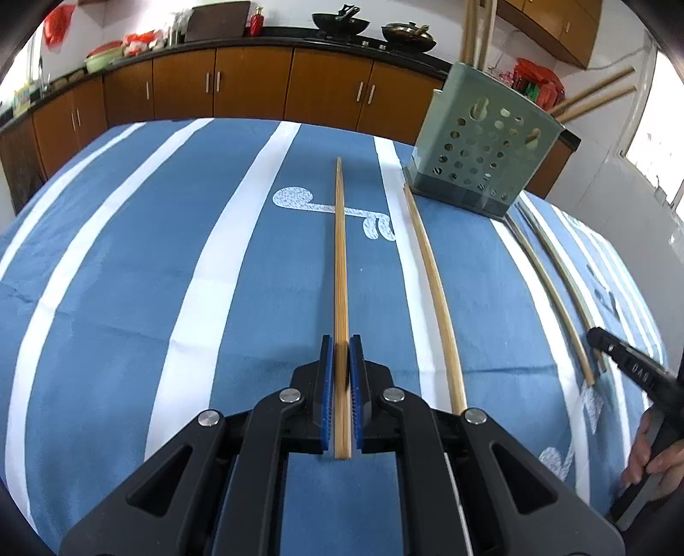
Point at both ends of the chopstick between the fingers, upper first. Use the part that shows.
(339, 157) and (342, 459)

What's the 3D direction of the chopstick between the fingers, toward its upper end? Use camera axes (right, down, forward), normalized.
(-0.01, -0.76, 0.65)

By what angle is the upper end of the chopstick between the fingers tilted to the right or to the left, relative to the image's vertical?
1 degree left

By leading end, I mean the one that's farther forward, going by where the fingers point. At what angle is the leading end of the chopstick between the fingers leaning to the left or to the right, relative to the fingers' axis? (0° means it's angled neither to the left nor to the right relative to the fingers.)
0 degrees

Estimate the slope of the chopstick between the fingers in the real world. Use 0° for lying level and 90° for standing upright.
1 degree

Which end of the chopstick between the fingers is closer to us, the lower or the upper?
lower

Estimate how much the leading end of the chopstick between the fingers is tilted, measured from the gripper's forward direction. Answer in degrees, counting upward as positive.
34

